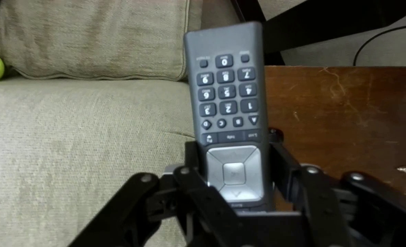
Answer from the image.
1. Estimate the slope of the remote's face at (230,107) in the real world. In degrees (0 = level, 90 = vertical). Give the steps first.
Normal (right, down, forward): [-0.06, 0.07, -1.00]
Up: [0.20, 0.14, -0.97]
Result: 16°
